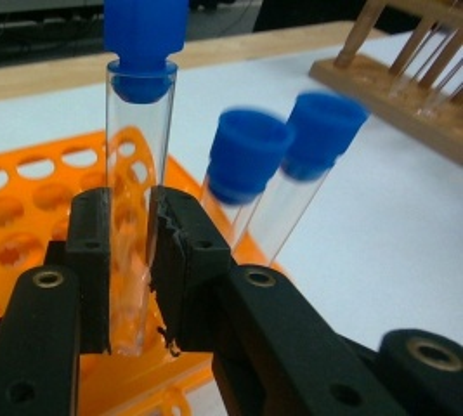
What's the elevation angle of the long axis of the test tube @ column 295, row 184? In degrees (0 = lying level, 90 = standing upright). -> 87°.
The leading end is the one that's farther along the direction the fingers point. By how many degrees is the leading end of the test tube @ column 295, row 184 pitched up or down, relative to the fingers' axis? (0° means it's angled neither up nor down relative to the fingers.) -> Down by 60°.
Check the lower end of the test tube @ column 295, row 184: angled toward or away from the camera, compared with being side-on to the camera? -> Away.
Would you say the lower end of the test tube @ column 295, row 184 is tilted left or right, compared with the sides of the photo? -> Left.
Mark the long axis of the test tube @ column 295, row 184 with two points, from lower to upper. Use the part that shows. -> column 251, row 261 and column 345, row 98
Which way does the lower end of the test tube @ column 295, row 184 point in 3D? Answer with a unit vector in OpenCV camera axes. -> x=-0.27, y=0.68, z=0.69
